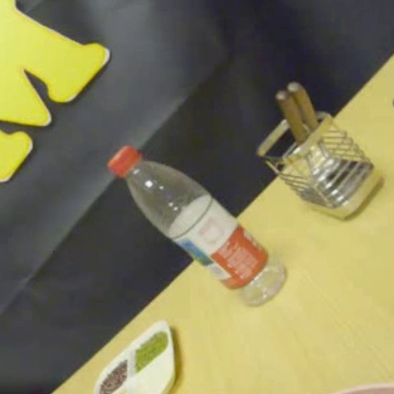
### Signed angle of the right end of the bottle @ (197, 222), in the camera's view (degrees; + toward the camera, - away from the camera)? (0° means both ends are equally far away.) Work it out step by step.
Ends: right (275, 294); left (115, 154)
Axis, left to right (right, down, forward): [0.70, 0.70, 0.12]
Result: -11

